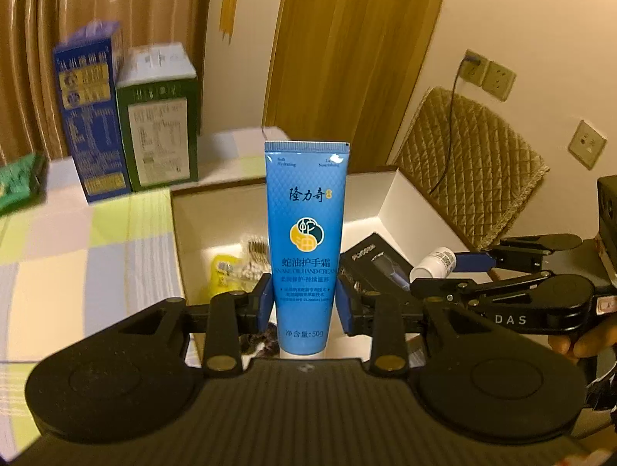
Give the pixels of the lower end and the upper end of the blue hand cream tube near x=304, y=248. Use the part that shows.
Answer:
x=305, y=354 and x=303, y=141
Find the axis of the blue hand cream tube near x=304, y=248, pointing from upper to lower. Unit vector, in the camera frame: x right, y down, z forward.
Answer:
[0.00, 0.93, 0.37]
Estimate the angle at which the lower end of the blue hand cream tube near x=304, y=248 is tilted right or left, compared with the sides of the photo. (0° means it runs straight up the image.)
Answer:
1 degree right
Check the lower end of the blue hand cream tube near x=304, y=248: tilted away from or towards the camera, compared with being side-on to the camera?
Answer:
away
